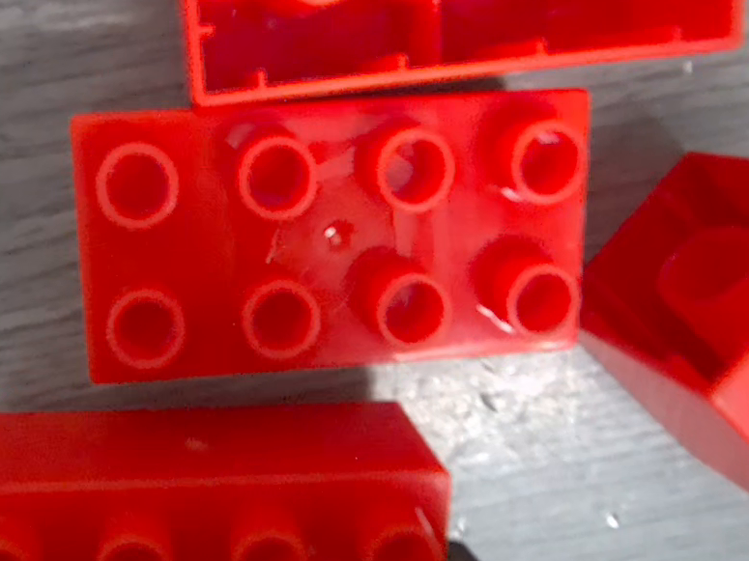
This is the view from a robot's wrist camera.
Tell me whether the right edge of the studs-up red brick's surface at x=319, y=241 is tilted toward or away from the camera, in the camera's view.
away
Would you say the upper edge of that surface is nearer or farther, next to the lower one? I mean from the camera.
nearer
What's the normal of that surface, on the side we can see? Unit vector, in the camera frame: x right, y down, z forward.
[0.34, 0.27, -0.90]
